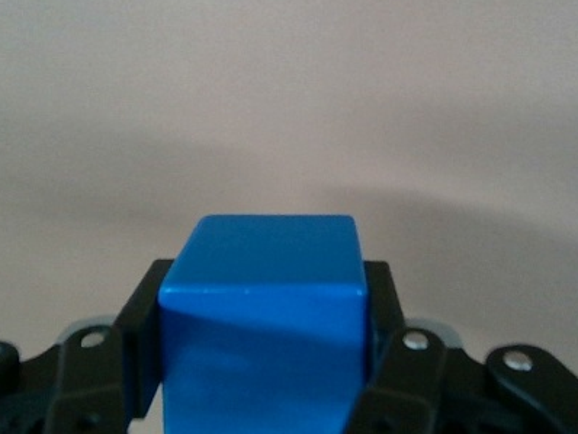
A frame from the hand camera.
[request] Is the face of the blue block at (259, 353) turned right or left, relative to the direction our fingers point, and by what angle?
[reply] 0 deg
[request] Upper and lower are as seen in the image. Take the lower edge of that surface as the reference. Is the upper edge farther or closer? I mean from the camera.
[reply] closer
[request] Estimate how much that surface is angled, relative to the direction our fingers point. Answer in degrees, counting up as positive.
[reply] -1
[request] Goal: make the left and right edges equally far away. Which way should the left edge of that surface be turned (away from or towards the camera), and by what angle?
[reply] turn it 5 deg towards the camera
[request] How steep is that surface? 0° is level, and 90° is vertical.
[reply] 7 deg
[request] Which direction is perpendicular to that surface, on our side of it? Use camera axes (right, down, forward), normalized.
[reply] [-0.03, 0.35, -0.94]
